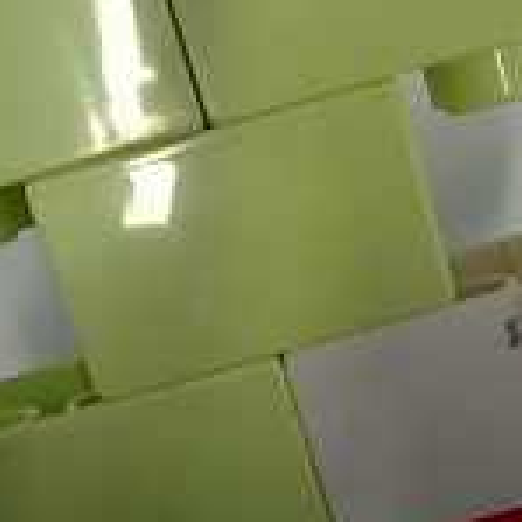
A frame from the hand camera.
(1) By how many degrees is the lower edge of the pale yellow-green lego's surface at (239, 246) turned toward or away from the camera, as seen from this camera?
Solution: away from the camera by 7 deg
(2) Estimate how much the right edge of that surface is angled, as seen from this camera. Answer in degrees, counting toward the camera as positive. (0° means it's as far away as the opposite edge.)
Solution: 4
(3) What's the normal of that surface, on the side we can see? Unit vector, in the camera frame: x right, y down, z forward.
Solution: x=-0.05, y=0.13, z=-0.99
